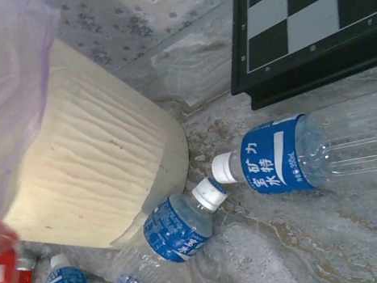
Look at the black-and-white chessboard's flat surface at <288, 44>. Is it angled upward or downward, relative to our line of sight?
up
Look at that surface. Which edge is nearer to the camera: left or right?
right
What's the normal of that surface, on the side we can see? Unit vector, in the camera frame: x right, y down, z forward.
x=-0.65, y=-0.33, z=-0.68
